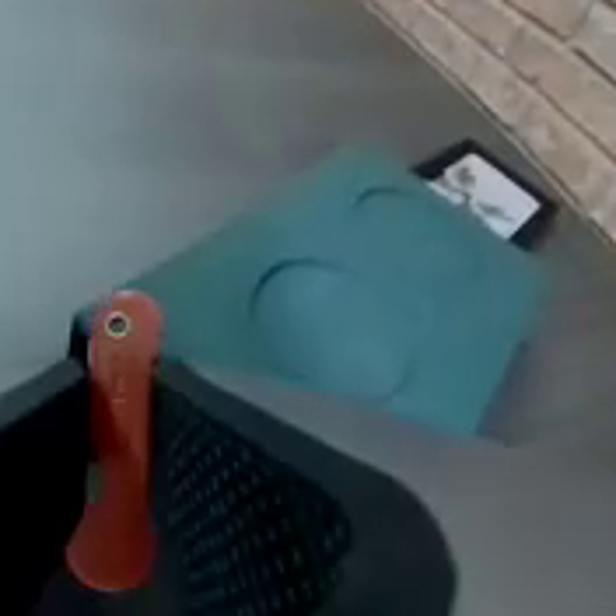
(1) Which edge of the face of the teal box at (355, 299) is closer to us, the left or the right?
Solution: Left
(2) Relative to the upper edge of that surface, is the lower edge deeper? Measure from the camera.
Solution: No
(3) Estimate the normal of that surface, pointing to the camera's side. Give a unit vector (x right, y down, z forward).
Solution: [0.38, -0.55, -0.74]
